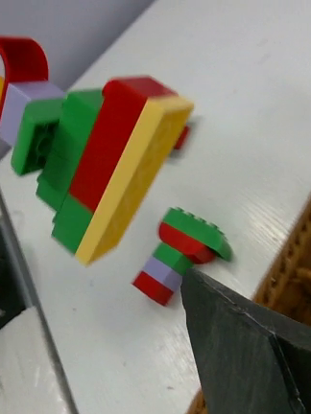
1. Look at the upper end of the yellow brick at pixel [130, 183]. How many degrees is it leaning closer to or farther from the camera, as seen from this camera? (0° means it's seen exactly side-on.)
28 deg closer to the camera
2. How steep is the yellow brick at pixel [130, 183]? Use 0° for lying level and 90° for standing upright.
30 deg
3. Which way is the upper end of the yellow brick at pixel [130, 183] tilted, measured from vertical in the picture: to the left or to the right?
To the right
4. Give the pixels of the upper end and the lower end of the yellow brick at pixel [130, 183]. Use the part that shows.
[174, 94] and [89, 266]
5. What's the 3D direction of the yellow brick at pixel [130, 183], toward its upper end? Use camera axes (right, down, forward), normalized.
(0.43, -0.78, -0.47)
